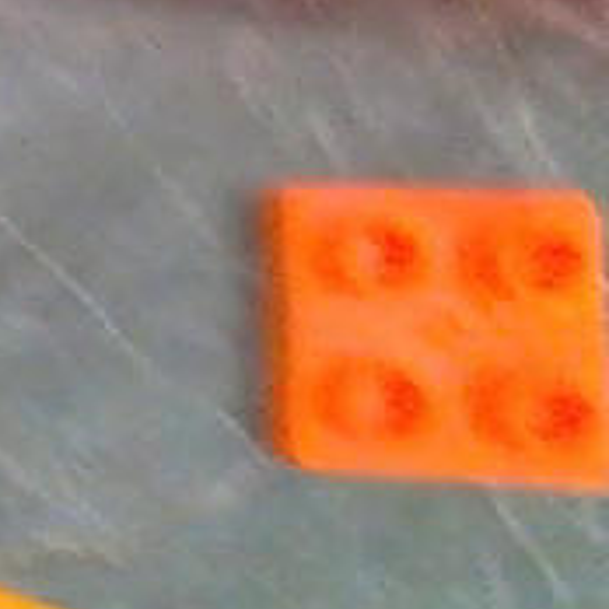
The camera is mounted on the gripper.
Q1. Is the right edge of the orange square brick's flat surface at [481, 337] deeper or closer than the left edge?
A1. deeper

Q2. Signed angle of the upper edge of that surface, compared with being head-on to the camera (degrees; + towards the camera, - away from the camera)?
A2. 3

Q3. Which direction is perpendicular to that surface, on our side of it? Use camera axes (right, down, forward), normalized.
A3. (0.28, 0.04, -0.96)

